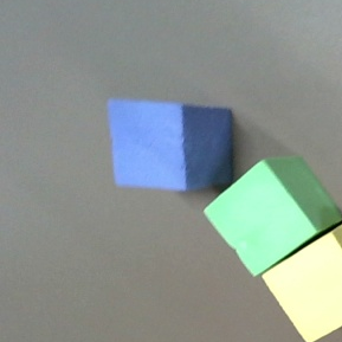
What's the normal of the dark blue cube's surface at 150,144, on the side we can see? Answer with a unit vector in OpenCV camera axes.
[-0.60, 0.10, -0.80]
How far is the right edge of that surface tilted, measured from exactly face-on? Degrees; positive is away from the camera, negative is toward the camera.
-39
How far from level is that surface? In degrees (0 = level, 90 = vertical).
1°
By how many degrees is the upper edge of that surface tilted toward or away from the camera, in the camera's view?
5° toward
